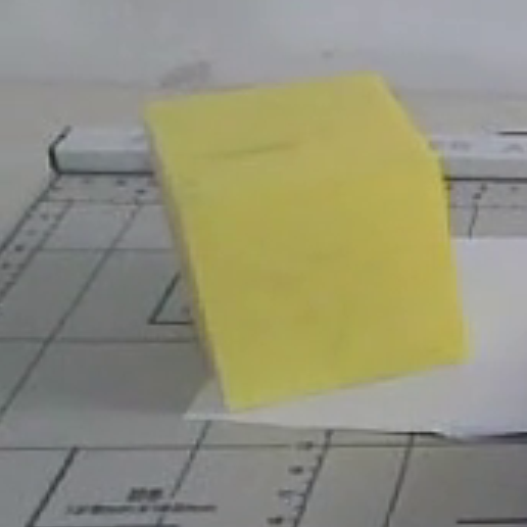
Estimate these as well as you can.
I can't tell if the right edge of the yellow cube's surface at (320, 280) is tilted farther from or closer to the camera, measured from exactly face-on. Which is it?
farther

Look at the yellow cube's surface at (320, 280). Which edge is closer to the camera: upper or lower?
upper

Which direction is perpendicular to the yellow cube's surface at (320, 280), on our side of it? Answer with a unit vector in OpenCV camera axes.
[0.19, 0.41, -0.89]

